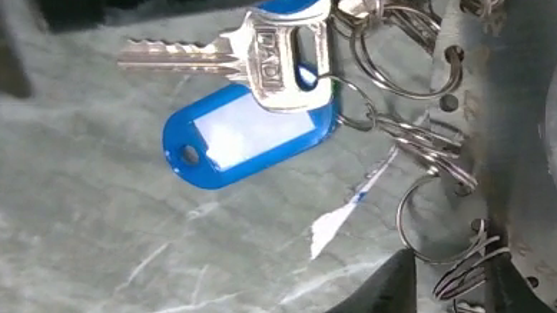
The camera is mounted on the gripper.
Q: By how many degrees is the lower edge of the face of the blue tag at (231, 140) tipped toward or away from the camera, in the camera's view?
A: away by 23°
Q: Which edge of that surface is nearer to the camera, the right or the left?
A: right
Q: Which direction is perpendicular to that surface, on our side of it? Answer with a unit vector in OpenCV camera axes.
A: (-0.35, 0.38, -0.86)
